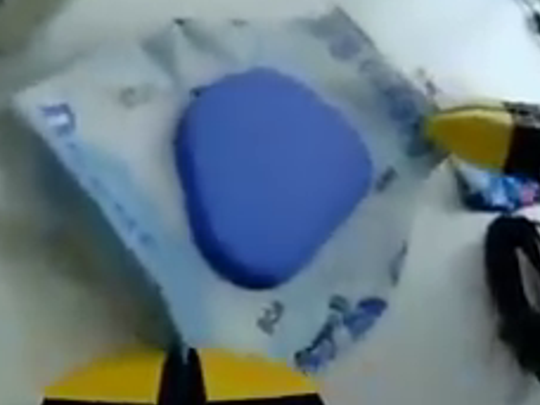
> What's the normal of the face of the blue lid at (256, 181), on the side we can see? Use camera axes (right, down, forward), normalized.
x=0.62, y=-0.38, z=-0.68
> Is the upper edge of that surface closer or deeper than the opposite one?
deeper
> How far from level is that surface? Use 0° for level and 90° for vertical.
2°
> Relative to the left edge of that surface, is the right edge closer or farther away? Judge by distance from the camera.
farther away
